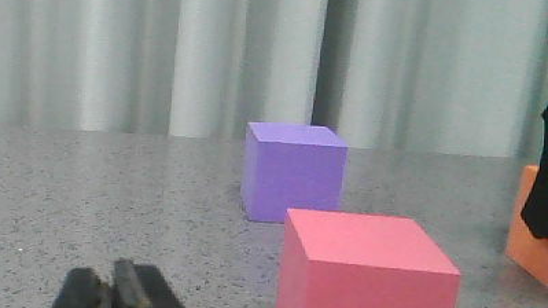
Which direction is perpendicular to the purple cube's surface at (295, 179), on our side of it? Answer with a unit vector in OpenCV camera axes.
x=0.17, y=0.30, z=-0.94
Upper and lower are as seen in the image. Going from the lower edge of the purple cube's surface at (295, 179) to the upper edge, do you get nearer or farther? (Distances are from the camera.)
nearer
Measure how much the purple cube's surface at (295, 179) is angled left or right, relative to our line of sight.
12 deg right
